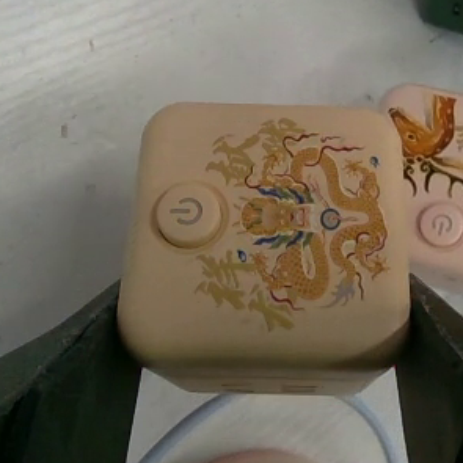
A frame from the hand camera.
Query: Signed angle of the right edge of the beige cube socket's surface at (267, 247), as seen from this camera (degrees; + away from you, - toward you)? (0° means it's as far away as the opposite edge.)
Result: -1
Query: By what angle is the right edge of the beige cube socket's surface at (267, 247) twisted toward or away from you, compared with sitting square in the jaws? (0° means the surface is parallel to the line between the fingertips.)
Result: 2 degrees away from me.
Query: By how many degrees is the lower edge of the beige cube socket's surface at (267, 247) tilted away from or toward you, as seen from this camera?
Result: 11 degrees toward me.
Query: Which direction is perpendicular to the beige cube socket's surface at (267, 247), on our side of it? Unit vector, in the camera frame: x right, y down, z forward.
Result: (-0.07, -0.22, -0.97)
